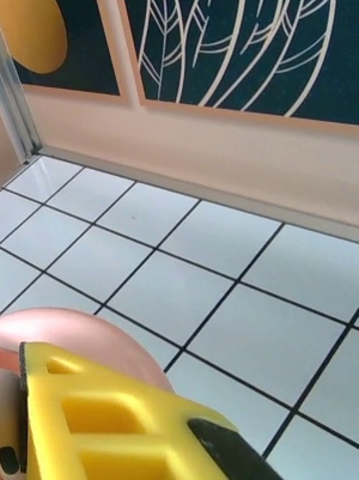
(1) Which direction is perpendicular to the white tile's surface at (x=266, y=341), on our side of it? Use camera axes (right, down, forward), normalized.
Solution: [-0.13, -0.70, -0.70]
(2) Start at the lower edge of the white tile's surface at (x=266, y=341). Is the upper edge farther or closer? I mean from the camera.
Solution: Farther
